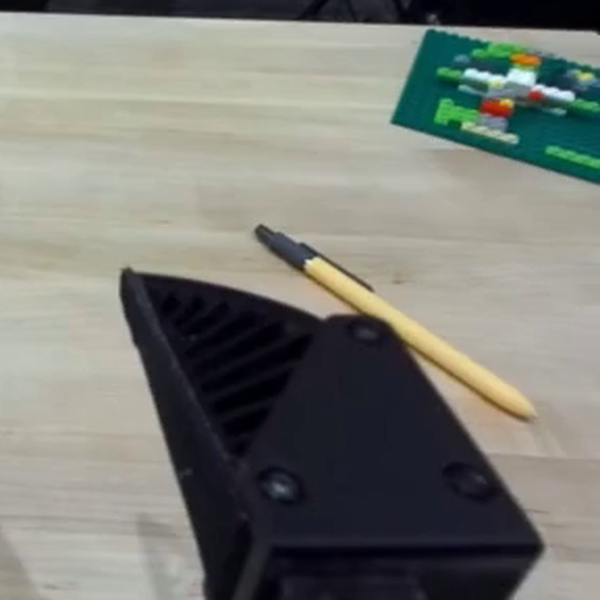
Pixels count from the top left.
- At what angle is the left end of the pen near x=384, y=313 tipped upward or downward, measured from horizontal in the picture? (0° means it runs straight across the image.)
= 35° up
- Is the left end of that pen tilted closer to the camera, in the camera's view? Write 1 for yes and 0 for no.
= 0
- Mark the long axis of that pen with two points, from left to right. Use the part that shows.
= x=258, y=226 and x=533, y=417
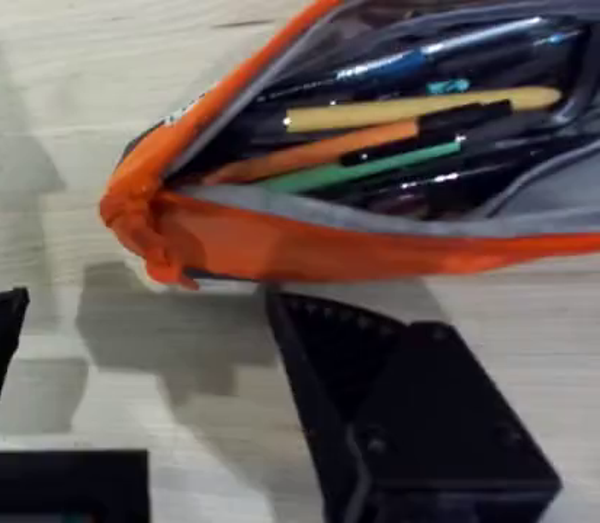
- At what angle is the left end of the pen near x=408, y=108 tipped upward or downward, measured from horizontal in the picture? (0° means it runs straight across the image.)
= 7° down
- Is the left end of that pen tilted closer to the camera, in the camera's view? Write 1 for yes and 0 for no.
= 1
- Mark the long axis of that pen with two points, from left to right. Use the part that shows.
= x=284, y=124 and x=561, y=88
